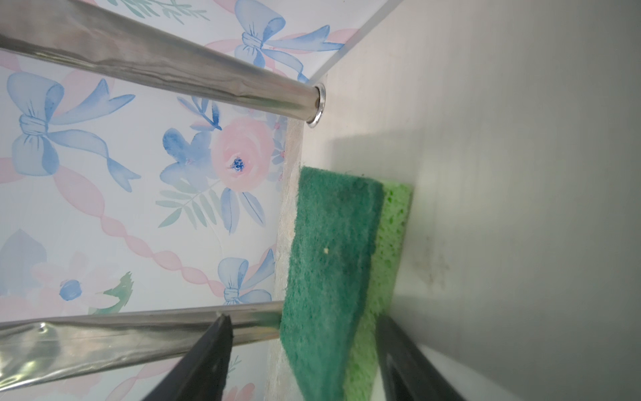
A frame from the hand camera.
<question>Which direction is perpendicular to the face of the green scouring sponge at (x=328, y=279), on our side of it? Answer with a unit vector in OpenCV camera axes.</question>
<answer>(-0.86, -0.07, -0.50)</answer>
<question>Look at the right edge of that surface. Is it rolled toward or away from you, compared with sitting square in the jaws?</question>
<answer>Toward</answer>
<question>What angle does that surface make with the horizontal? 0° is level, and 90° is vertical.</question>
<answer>1°</answer>
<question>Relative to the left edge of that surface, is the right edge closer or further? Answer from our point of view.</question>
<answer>Closer</answer>
